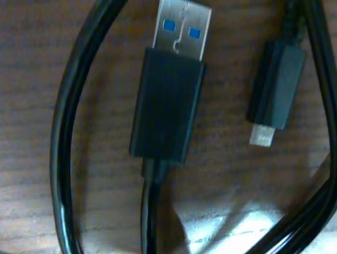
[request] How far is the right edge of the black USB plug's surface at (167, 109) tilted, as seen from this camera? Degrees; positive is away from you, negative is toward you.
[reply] -7
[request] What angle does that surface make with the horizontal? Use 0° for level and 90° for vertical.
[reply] 4°
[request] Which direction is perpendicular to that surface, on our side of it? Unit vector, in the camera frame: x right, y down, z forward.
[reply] [-0.11, 0.18, -0.98]
